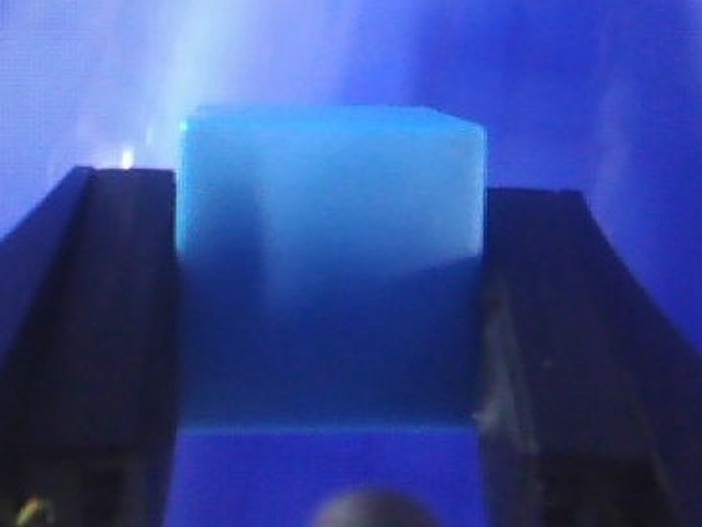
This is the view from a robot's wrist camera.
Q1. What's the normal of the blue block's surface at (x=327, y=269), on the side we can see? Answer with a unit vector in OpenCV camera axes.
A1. [0.10, 0.26, -0.96]

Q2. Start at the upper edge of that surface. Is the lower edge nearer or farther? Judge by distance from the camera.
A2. farther

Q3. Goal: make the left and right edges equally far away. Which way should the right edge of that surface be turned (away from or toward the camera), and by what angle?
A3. turn it 5 deg toward the camera

